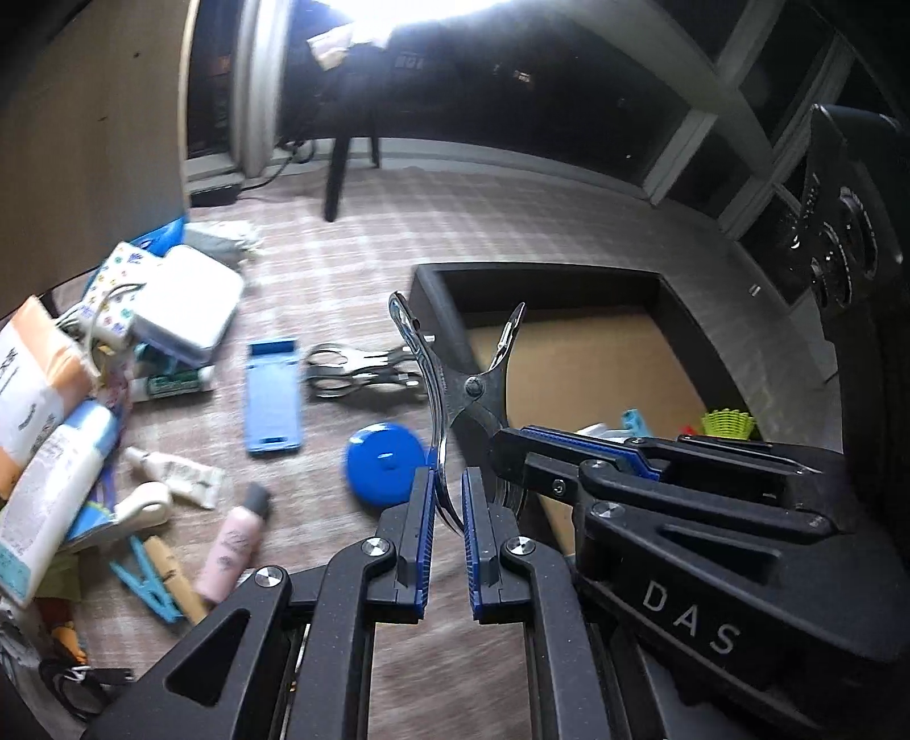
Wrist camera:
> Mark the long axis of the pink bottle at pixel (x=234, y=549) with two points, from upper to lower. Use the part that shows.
(x=268, y=489) and (x=203, y=609)
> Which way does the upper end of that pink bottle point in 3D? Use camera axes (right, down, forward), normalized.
(0.30, -0.66, 0.69)
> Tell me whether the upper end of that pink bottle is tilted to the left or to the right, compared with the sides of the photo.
To the right
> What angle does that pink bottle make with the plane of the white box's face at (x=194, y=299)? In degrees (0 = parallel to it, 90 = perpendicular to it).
5 degrees
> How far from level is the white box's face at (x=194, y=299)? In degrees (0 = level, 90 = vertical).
29 degrees
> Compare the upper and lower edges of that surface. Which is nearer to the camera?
The lower edge
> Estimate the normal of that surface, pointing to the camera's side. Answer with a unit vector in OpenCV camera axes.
(0.72, -0.39, -0.57)
